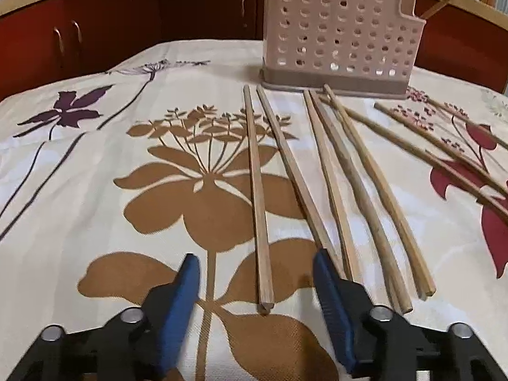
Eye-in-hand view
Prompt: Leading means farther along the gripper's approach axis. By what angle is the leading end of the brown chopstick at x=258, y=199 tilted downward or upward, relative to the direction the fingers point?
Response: 28 degrees upward

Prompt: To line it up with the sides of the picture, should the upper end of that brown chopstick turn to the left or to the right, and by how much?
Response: Turn it 5 degrees to the right

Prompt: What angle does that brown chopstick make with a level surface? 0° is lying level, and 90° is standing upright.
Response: 0 degrees

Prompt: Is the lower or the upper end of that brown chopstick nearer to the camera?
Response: The lower end

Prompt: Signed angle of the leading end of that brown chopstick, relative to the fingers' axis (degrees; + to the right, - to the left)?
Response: -3

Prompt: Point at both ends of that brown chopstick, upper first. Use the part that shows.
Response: x=247, y=85 and x=268, y=314

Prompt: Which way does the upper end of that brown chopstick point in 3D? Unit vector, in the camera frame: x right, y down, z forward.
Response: (-0.06, -0.69, 0.72)

